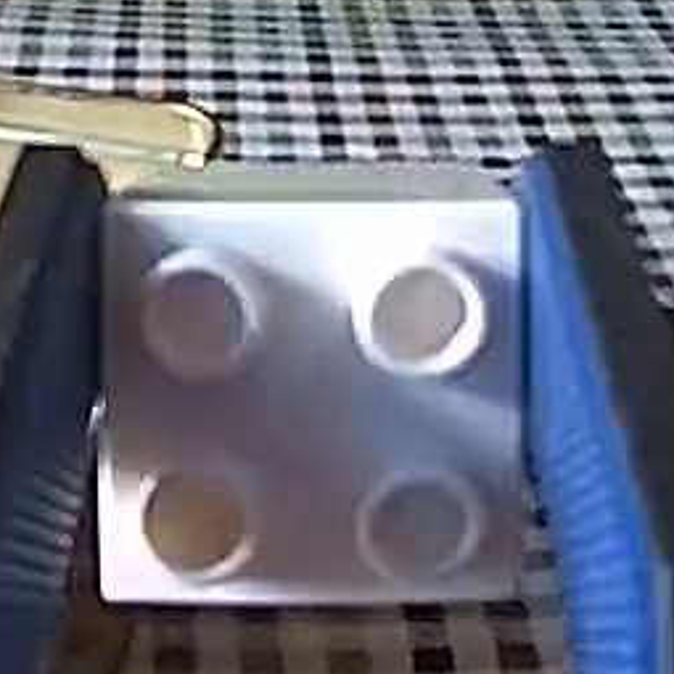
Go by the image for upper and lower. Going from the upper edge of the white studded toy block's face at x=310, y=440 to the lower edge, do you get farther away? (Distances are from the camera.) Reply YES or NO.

YES

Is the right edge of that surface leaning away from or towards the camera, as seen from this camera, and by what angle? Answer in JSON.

{"direction": "towards", "degrees": 1}

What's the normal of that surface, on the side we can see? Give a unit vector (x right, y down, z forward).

[0.01, 0.22, -0.97]

